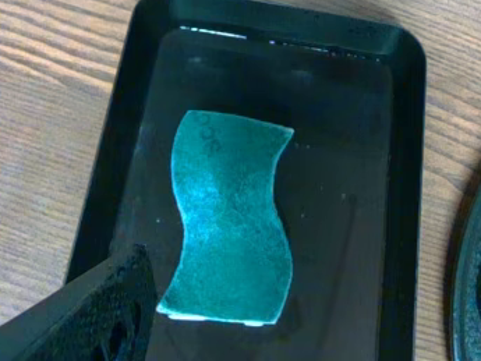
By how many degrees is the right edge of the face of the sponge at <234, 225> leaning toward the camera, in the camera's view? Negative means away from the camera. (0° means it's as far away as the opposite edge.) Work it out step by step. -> Normal (right, down, forward): [-0.04, -0.14, -0.99]
Result: 3
